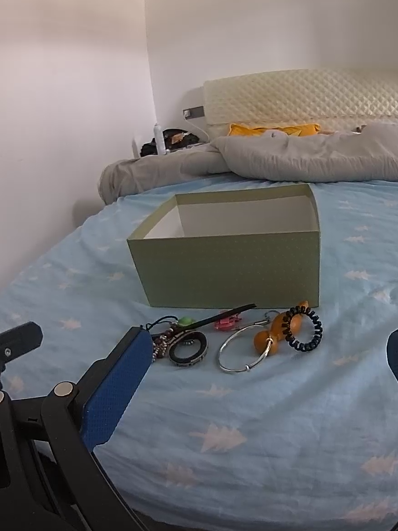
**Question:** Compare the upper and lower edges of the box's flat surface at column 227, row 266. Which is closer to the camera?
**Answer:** the upper edge

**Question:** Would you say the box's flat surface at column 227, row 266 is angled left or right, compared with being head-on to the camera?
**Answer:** left

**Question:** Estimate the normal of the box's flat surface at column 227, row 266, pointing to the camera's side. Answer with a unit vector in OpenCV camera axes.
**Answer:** (-0.28, 0.52, -0.80)

